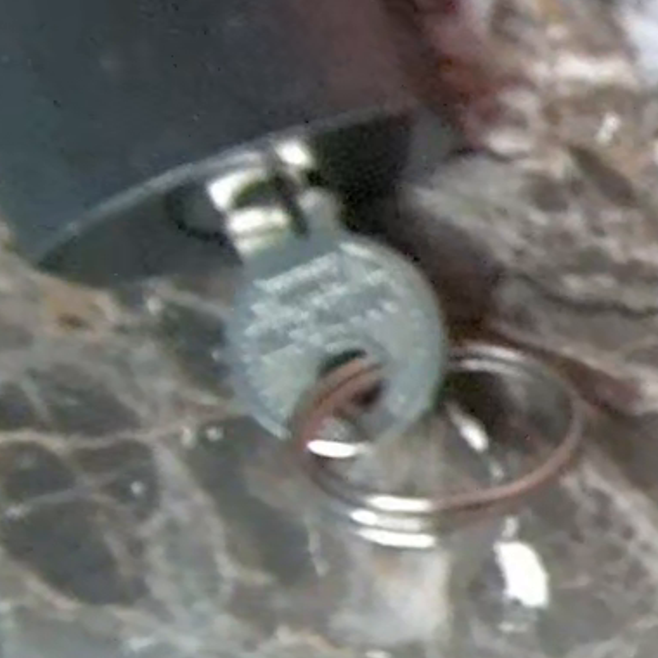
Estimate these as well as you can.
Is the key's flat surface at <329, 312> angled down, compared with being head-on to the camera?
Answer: no
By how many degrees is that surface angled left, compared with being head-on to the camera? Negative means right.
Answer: 31
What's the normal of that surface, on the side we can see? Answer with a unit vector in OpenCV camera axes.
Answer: (-0.52, -0.16, -0.84)
